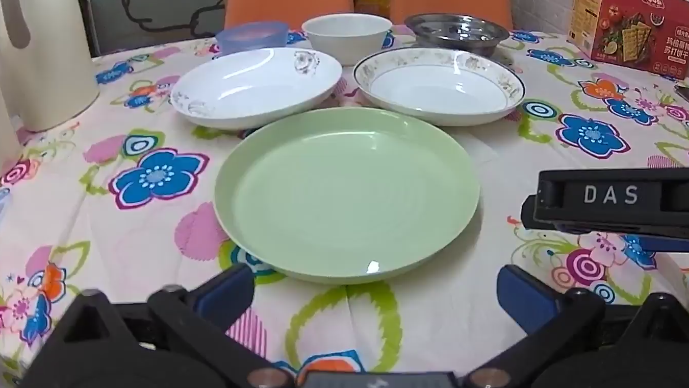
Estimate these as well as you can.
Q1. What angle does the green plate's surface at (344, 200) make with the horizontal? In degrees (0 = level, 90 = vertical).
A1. 1°

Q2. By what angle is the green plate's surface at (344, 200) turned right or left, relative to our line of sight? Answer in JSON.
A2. {"direction": "left", "degrees": 2}

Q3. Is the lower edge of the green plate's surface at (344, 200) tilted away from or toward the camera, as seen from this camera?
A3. Toward

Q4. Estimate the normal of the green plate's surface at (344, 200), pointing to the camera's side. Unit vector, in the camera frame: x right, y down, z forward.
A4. [-0.02, -0.77, -0.64]

